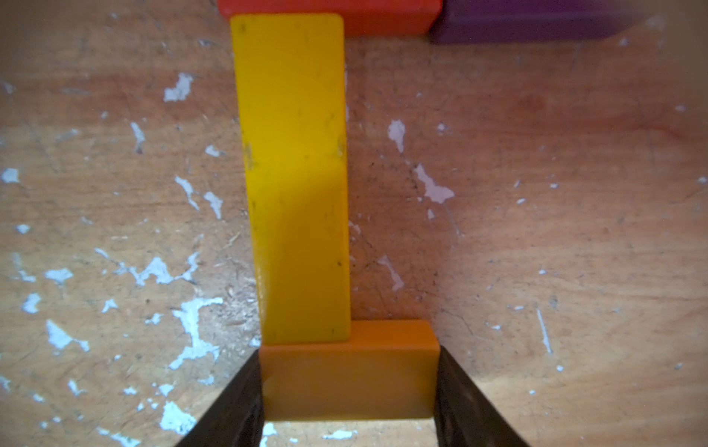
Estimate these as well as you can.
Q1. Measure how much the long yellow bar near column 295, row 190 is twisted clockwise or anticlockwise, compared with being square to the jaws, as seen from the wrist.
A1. 3 deg anticlockwise

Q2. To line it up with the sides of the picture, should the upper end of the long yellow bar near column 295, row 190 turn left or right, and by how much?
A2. Turn it 5 deg right

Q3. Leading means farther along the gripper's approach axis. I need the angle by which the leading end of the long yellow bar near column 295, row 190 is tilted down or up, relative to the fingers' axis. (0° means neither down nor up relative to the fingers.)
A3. 75 deg up

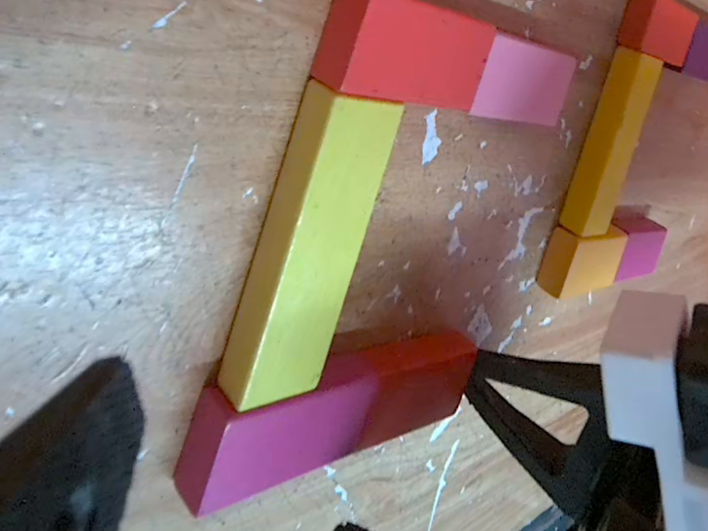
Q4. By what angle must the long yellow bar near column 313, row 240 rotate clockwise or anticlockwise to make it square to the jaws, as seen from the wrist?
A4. Turn it 19 deg anticlockwise

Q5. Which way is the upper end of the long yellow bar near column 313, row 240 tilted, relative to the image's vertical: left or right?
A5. Right

